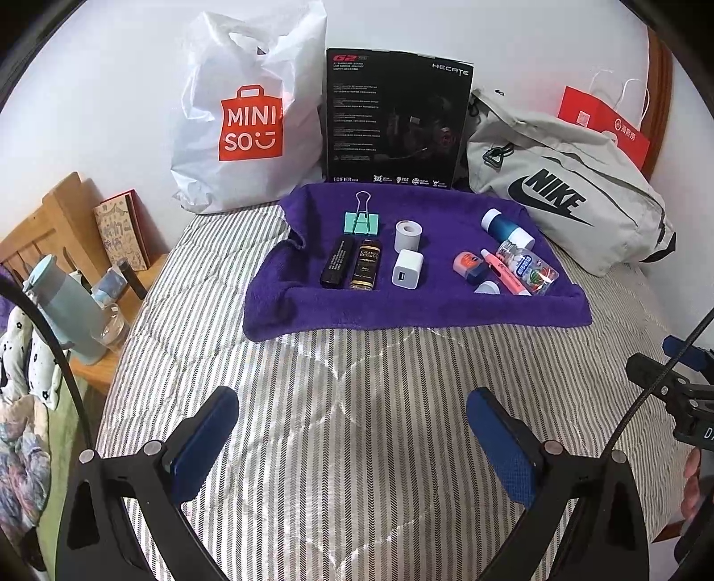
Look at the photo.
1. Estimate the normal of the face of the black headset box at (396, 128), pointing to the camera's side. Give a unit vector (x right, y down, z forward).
[0.02, 0.73, -0.68]
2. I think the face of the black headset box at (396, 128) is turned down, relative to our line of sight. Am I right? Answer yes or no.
yes
